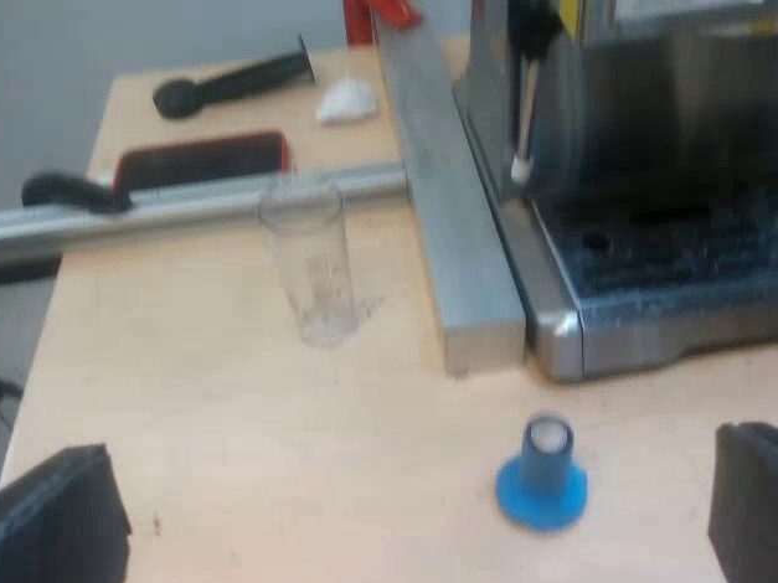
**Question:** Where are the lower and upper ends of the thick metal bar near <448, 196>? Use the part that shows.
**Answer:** <495, 368> and <399, 10>

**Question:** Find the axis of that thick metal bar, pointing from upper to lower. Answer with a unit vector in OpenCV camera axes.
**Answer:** x=0.11, y=0.70, z=-0.70

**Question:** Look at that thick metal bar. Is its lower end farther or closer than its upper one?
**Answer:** Closer

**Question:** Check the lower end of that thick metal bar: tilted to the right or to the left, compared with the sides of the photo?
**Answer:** To the right

